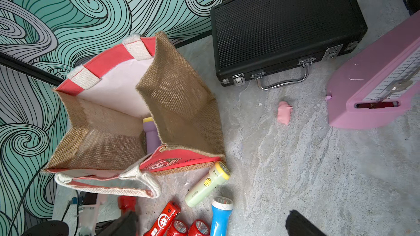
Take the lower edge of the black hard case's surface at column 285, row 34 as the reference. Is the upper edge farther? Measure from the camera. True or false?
True
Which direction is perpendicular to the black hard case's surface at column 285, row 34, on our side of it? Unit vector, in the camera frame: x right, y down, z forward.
(-0.32, -0.31, -0.90)
